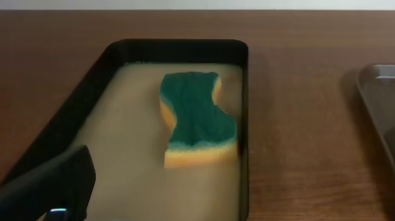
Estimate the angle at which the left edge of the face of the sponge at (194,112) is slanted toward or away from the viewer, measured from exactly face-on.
away by 7°
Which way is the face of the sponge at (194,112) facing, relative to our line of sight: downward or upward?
up
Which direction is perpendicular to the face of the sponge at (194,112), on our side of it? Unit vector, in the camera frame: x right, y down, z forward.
[-0.08, -0.73, -0.68]
